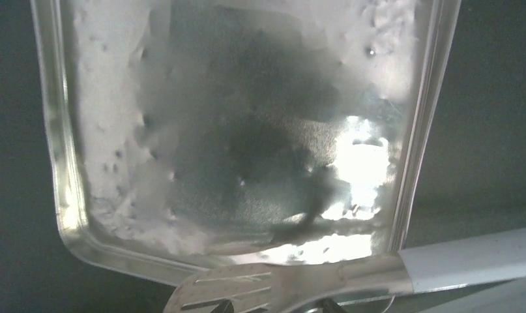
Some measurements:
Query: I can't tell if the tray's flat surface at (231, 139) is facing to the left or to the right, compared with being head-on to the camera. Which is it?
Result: Left
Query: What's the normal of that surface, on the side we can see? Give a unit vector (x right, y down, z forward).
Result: [-0.22, 0.18, -0.96]
